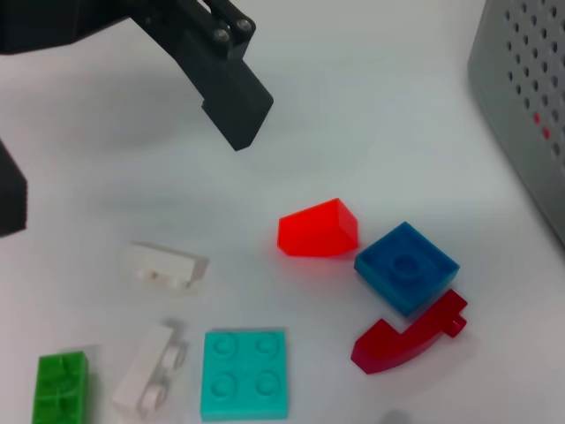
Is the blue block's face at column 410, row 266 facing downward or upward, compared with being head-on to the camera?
Upward.
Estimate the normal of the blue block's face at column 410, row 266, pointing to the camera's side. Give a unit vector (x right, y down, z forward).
[0.04, -0.62, -0.78]
